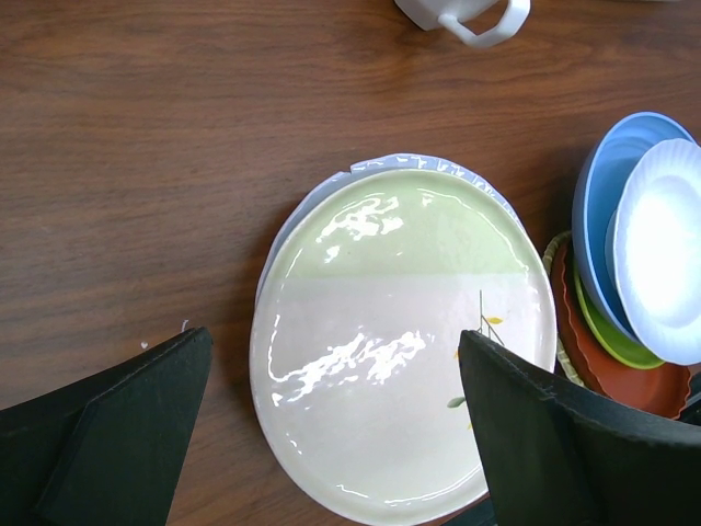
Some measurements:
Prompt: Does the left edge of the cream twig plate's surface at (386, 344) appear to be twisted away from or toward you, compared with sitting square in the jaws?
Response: Toward

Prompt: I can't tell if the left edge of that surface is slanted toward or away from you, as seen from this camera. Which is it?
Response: Toward

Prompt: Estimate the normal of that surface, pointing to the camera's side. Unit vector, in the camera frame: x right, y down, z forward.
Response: x=0.42, y=-0.04, z=-0.91

